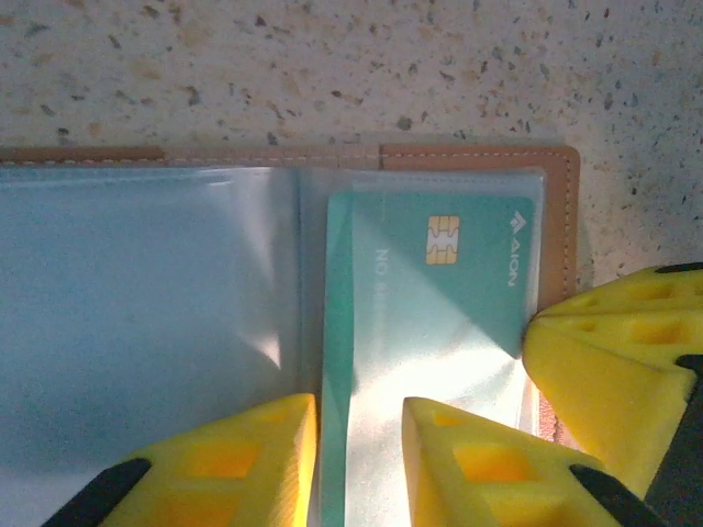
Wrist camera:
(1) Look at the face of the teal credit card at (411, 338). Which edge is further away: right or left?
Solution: the right edge
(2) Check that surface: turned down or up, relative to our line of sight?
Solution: down
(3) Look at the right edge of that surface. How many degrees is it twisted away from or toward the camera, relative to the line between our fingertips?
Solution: 23 degrees away from the camera
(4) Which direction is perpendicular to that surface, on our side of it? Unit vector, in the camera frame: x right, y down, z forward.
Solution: [0.38, 0.19, -0.91]
